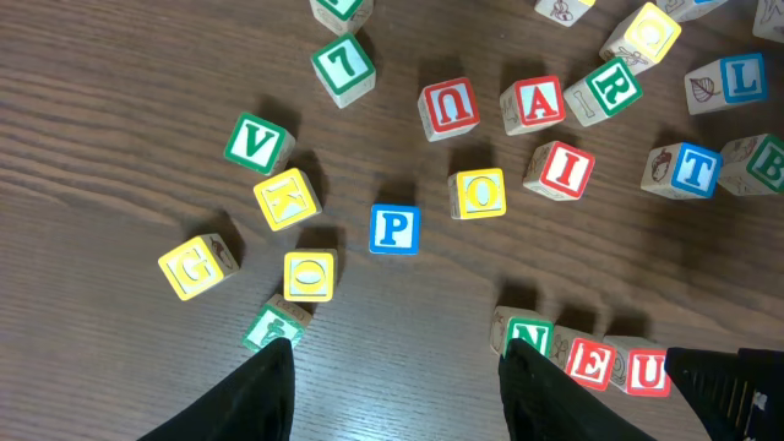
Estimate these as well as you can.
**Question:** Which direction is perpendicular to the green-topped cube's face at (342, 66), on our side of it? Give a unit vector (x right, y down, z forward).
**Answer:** (0.05, 0.03, -1.00)

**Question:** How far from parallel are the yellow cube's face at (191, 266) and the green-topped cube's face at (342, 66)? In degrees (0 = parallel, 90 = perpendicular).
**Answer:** 2 deg

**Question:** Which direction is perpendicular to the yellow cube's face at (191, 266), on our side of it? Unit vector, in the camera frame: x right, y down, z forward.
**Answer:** (0.06, 0.01, -1.00)

